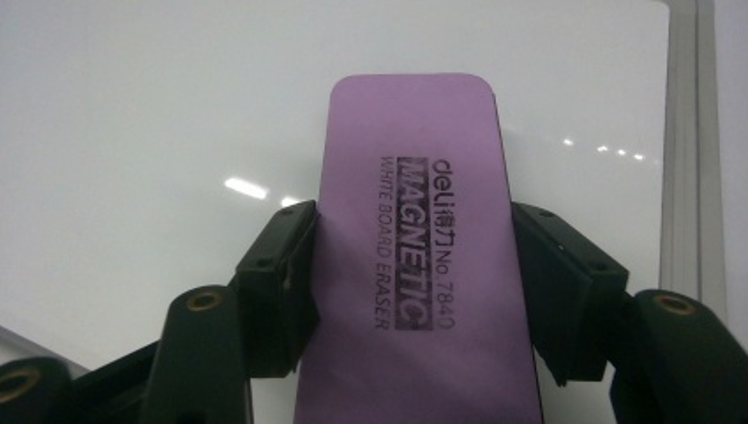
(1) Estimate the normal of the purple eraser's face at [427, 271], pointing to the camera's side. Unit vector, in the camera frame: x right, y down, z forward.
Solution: [-0.04, -0.43, -0.90]
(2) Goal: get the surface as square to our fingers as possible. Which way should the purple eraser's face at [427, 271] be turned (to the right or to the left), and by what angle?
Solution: turn it to the right by 4 deg
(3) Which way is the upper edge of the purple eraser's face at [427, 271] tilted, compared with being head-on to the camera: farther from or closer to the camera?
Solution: farther from the camera
